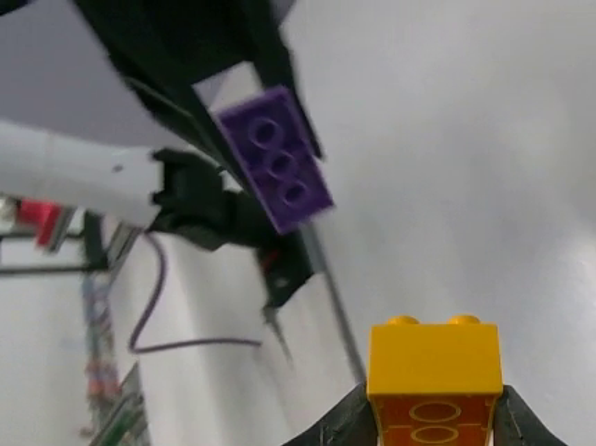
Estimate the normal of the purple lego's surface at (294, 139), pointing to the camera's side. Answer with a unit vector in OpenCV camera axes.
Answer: [0.22, 0.50, -0.84]
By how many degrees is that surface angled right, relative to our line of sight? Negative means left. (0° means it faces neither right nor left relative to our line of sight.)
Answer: 13
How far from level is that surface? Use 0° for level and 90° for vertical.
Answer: 82°.
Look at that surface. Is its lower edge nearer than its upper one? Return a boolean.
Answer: False
